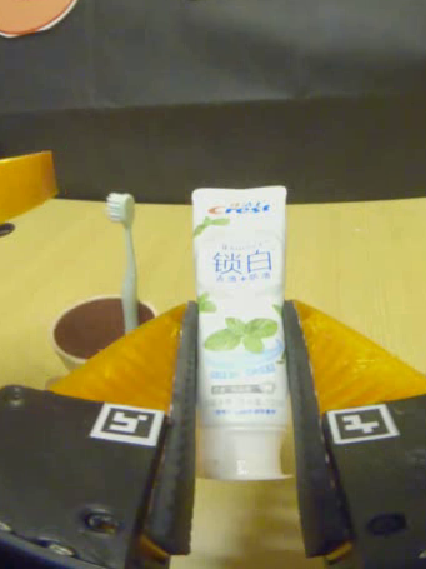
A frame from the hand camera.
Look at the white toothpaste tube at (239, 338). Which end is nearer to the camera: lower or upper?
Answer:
The lower end.
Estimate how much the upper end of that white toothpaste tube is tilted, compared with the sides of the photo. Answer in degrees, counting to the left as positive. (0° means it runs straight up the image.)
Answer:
3
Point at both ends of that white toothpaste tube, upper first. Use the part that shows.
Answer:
(231, 188) and (249, 480)
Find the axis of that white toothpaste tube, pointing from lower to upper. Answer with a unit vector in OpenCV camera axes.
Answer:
x=-0.01, y=-0.96, z=0.27
